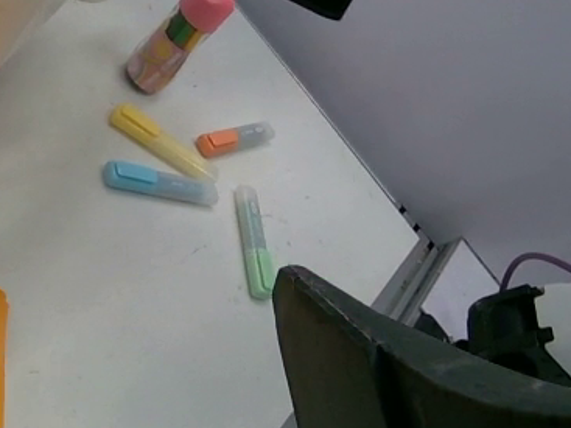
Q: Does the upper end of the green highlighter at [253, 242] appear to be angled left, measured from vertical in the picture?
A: Yes
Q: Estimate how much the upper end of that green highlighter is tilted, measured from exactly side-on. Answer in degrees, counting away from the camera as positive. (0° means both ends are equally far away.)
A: 29
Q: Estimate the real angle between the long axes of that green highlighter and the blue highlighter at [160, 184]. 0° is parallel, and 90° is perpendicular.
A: 82 degrees
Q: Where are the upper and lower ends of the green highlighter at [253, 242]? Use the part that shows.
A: [242, 185] and [265, 299]
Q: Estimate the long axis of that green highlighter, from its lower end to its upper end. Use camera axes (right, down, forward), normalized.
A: x=-0.20, y=-0.84, z=0.51
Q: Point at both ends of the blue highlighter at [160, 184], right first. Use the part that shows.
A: [218, 197] and [102, 170]
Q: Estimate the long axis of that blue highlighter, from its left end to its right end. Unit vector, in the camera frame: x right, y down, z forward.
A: x=0.64, y=0.15, z=0.76
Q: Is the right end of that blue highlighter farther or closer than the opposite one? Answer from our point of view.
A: Farther
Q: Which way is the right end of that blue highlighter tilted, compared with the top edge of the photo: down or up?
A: Down
